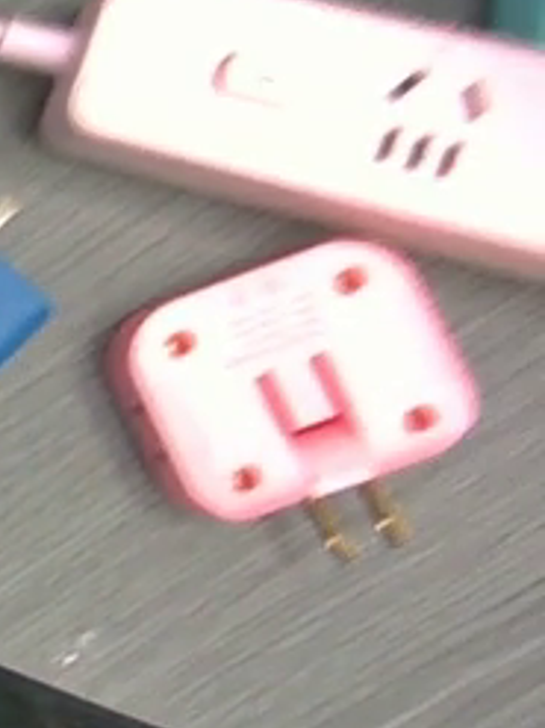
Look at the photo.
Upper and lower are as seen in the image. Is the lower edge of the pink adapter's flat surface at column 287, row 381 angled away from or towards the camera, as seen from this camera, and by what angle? Towards by 3°.
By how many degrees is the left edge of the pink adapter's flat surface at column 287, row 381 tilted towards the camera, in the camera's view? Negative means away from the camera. 26
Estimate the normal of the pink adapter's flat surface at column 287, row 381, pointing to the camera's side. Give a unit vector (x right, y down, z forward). (0.43, -0.06, -0.90)
